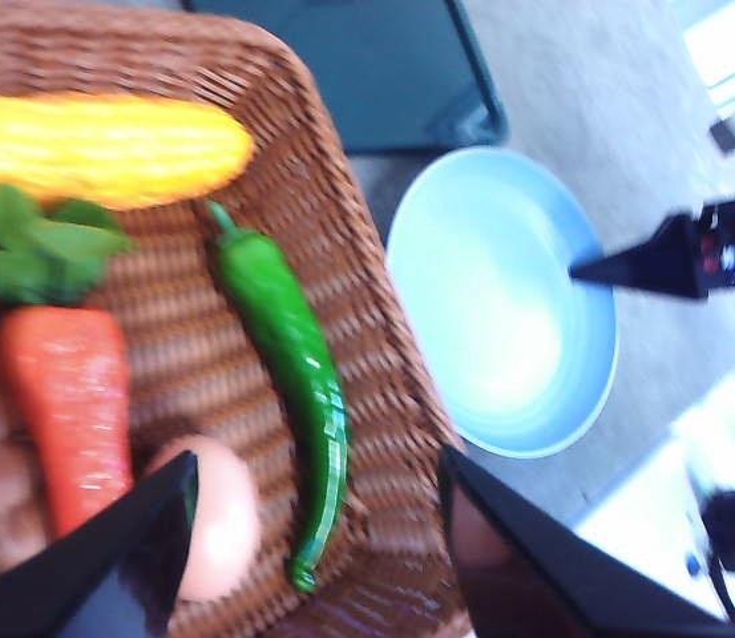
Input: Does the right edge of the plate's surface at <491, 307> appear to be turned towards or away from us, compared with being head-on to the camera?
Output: away from us
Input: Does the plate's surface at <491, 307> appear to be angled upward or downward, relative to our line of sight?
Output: upward
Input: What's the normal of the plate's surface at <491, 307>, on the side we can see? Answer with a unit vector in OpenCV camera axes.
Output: x=0.59, y=-0.30, z=-0.74
